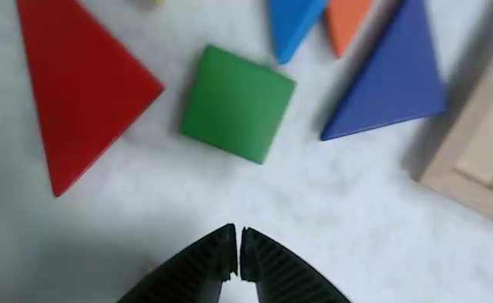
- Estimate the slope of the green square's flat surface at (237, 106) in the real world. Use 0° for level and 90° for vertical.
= 2 degrees.
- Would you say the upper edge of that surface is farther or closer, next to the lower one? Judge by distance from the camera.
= Closer.
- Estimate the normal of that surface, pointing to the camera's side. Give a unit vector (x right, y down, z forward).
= [0.01, 0.29, -0.96]
